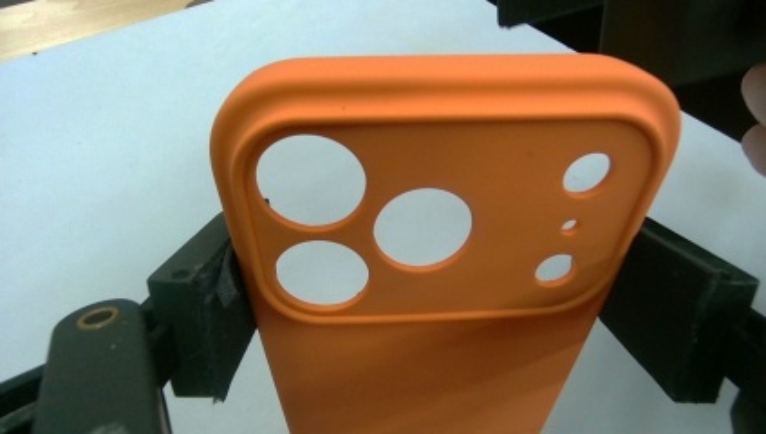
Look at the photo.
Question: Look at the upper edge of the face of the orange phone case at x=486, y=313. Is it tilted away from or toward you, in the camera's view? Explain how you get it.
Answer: Normal (right, down, forward): x=0.07, y=0.54, z=-0.84
Result: toward me

